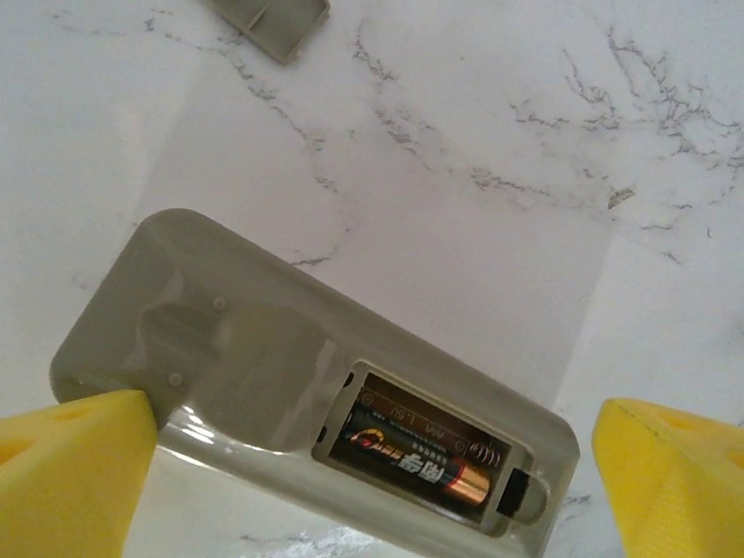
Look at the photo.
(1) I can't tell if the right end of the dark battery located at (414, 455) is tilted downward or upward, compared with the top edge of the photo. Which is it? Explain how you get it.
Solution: Ends: right (487, 493); left (346, 419)
Result: Downward
